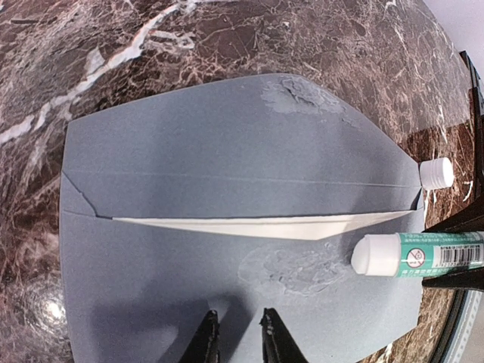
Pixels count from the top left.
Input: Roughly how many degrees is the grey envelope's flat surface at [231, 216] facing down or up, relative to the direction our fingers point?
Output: 32° up
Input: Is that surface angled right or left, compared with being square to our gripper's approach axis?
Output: right
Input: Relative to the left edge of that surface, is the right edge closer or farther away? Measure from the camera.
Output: farther away
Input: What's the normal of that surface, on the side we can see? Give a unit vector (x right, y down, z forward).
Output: x=0.39, y=-0.14, z=-0.91
